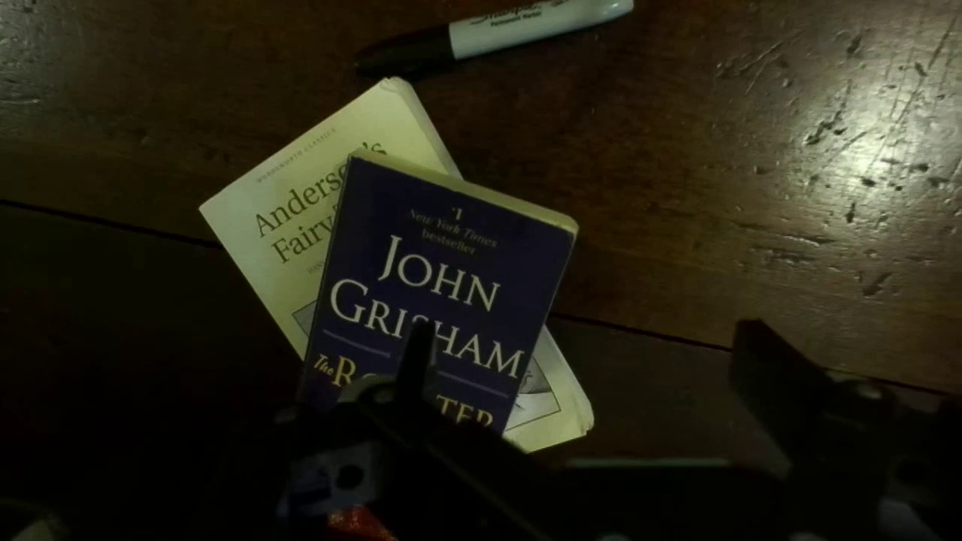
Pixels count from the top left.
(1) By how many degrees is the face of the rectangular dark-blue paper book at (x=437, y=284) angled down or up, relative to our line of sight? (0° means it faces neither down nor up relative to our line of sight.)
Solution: 15 degrees down.
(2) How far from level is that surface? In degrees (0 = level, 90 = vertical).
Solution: 1 degree.
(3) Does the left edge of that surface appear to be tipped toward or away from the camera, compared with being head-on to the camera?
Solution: Away from the camera.
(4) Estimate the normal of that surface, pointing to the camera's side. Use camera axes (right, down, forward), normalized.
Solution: x=-0.16, y=0.23, z=-0.96
